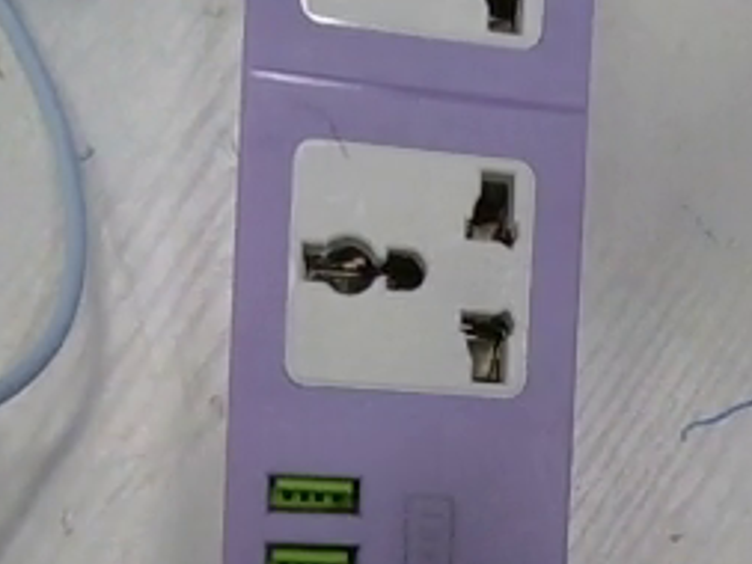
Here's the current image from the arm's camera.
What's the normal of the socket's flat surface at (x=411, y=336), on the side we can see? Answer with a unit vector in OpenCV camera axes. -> x=0.10, y=-0.23, z=-0.97
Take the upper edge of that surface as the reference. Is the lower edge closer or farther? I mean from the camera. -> closer
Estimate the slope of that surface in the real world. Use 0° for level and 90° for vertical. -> 4 deg
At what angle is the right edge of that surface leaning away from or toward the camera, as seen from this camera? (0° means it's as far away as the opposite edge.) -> away from the camera by 8 deg
